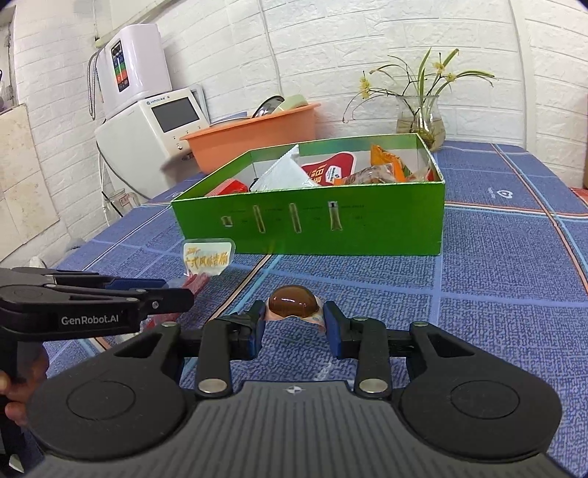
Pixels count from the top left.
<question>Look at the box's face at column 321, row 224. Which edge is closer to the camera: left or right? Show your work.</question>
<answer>Normal (right, down, forward): (-0.30, 0.55, -0.78)
Result: Right</answer>
